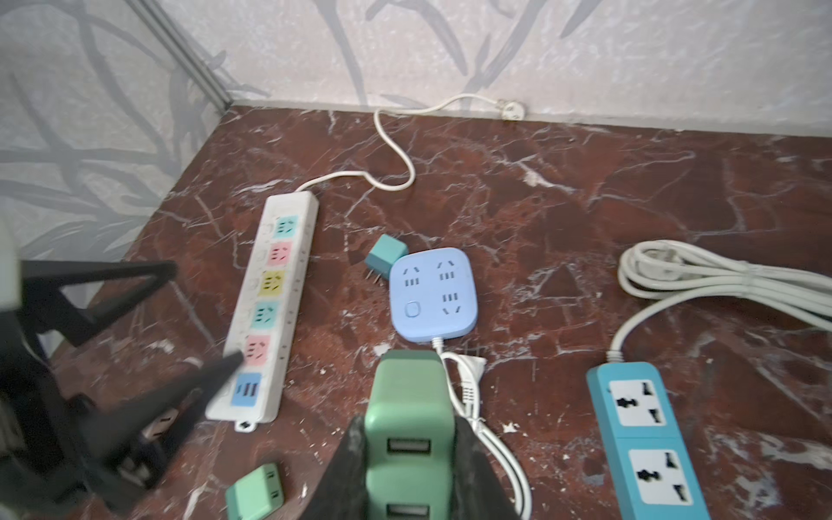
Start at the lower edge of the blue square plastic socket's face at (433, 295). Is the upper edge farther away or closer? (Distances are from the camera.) farther away
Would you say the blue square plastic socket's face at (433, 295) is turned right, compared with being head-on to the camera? no
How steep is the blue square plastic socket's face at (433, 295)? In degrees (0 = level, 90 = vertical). 1 degree
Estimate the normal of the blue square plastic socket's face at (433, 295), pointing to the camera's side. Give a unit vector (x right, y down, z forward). [-0.21, -0.43, -0.88]
